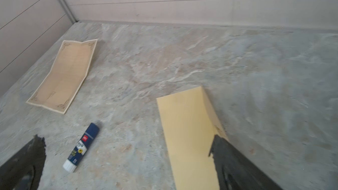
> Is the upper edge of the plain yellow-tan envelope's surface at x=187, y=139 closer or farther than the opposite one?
Farther
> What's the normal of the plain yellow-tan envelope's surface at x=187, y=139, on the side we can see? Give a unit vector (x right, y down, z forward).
[-0.16, -0.55, -0.82]
